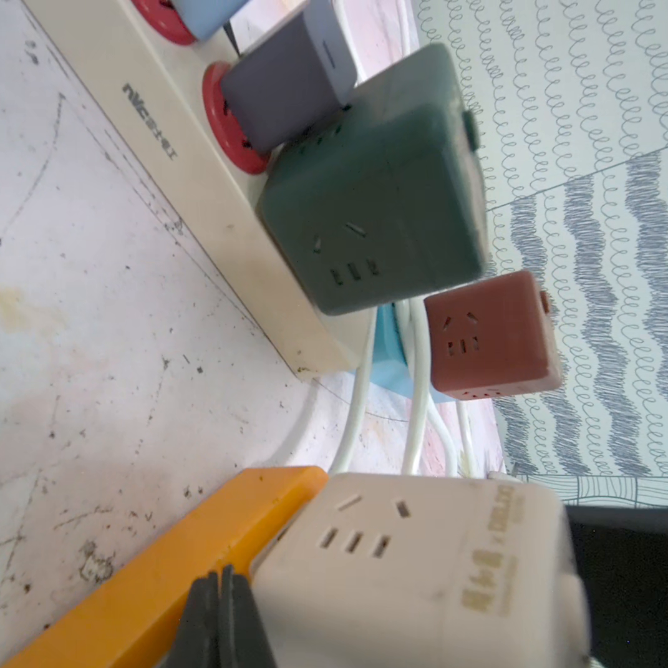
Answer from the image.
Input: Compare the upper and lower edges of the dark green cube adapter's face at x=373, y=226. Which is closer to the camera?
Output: upper
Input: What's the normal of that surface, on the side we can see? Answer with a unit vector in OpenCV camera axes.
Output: [-0.17, 0.72, -0.68]
